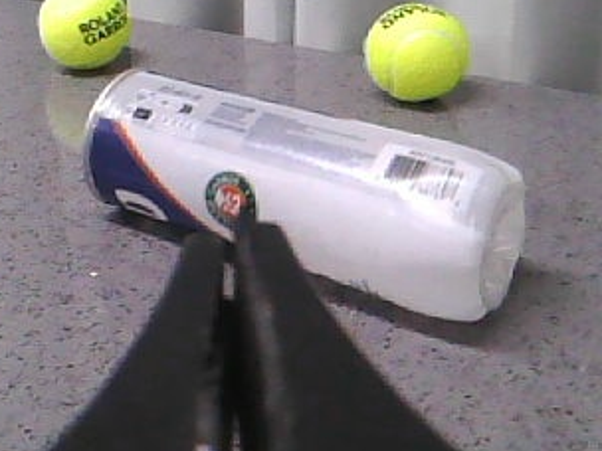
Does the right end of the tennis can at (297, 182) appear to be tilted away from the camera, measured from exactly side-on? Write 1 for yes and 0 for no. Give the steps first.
Ends: right (518, 255); left (89, 114)
Axis, left to right (right, down, forward): (0.87, 0.30, -0.40)
Result: 0
